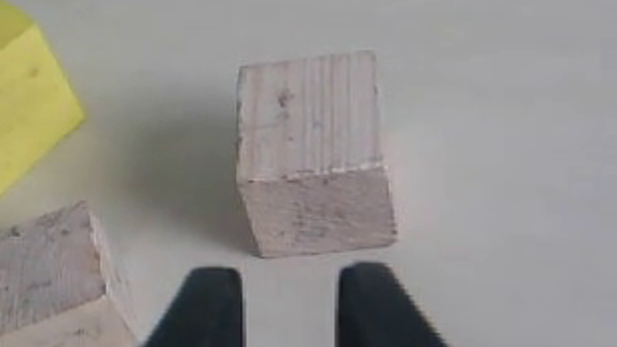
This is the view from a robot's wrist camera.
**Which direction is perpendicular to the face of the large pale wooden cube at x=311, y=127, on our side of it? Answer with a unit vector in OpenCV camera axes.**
[-0.17, -0.54, -0.82]

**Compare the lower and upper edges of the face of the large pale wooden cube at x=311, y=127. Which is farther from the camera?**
The upper edge

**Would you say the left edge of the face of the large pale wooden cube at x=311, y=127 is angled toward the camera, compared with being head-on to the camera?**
No

